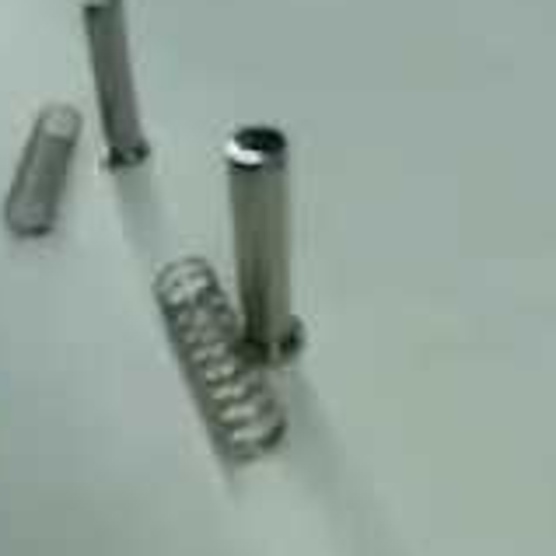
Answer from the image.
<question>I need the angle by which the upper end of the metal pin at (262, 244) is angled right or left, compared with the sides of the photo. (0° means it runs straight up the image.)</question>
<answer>3 degrees left</answer>
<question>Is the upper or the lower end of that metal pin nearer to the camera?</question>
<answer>Upper</answer>
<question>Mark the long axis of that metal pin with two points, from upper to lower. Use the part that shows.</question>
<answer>(257, 126) and (270, 362)</answer>
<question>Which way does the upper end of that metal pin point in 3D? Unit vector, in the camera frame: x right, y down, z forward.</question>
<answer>[-0.04, -0.70, -0.72]</answer>
